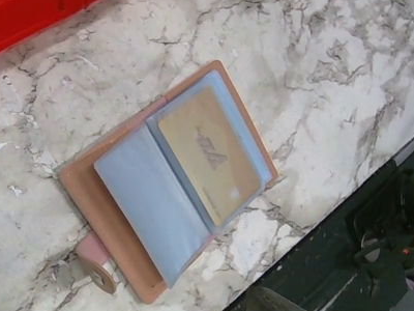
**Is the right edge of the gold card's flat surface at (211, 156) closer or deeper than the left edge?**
deeper

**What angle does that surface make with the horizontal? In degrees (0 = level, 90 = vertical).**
1 deg

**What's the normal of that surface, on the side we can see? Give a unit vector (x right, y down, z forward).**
[0.64, -0.15, -0.75]

